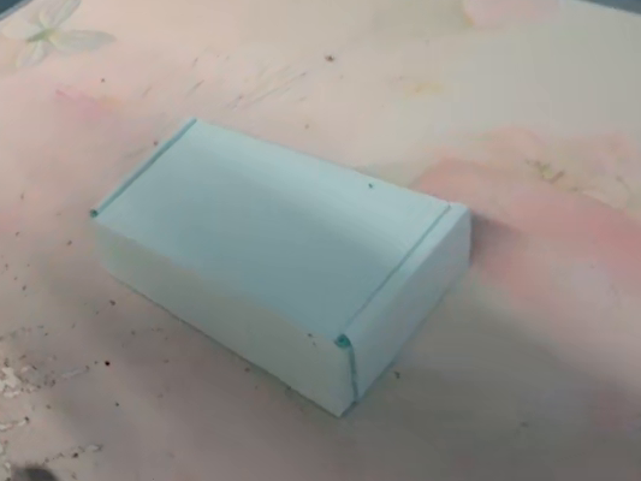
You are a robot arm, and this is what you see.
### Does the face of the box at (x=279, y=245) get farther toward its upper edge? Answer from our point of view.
yep

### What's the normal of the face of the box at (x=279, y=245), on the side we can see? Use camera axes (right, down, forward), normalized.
x=-0.05, y=-0.71, z=-0.71

